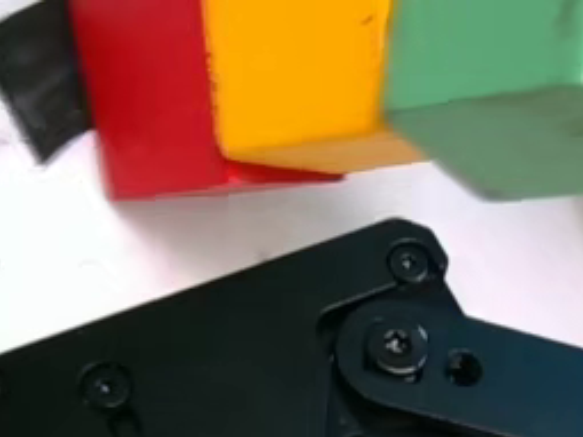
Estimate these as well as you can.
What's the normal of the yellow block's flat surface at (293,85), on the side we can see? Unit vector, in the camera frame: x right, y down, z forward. x=-0.65, y=0.05, z=-0.76
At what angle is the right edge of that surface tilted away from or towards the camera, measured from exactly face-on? 40 degrees towards
